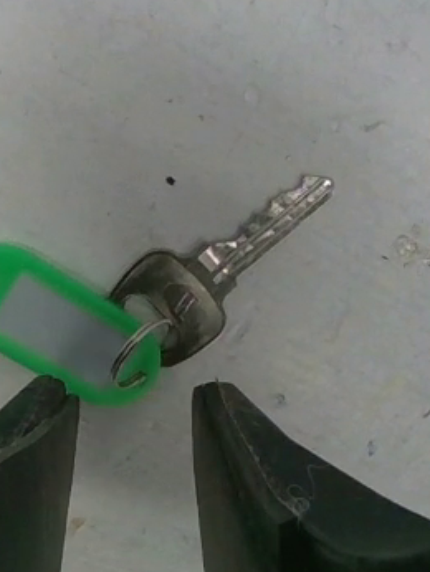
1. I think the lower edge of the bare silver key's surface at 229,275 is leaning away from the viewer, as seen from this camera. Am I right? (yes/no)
Yes
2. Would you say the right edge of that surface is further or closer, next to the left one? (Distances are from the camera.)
Further
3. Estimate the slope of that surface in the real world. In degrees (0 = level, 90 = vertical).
2 deg
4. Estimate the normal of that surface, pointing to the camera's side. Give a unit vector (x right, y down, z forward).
x=0.21, y=0.34, z=-0.92
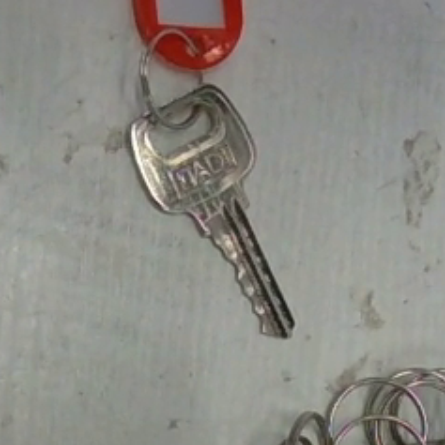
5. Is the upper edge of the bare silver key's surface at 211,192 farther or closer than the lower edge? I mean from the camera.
Farther
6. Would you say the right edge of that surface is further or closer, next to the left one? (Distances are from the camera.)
Further
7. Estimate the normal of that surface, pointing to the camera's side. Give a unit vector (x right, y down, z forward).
x=0.46, y=-0.13, z=-0.88
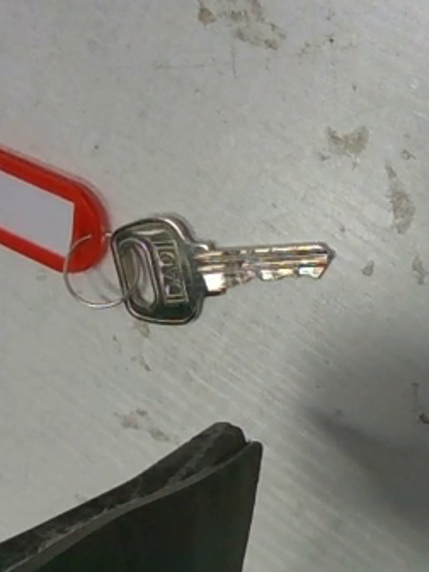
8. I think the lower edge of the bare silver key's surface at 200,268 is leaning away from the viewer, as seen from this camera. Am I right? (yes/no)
Yes
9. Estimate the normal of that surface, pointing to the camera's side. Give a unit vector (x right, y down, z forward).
x=-0.45, y=0.24, z=-0.86
